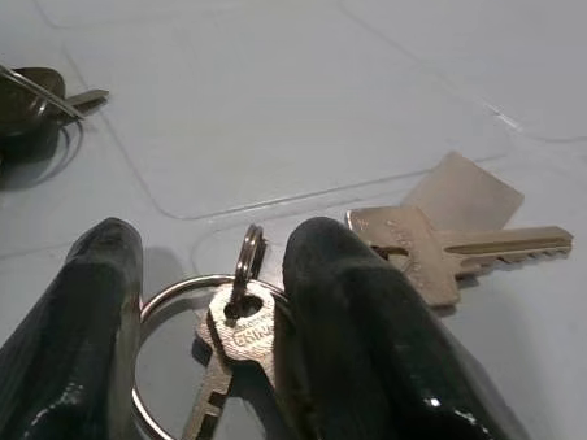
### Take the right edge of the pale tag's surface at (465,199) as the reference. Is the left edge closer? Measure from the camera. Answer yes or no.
yes

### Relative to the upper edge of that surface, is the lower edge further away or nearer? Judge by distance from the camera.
nearer

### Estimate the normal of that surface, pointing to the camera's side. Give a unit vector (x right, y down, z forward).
[0.14, -0.65, -0.75]

